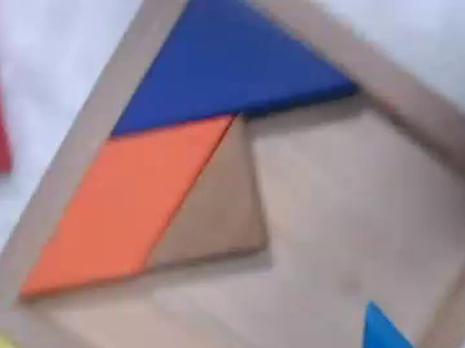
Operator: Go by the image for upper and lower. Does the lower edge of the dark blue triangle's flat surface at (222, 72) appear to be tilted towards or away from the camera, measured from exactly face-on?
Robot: towards
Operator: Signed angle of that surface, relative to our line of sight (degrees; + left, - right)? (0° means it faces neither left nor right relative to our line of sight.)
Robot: 18
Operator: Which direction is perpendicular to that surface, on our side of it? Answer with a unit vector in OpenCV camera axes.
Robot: x=-0.30, y=-0.09, z=-0.95
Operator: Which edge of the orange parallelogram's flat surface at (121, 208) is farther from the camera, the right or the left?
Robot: left
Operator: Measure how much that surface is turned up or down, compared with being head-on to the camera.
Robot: up by 2°
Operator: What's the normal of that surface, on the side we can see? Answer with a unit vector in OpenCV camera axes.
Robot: x=-0.32, y=-0.09, z=-0.94
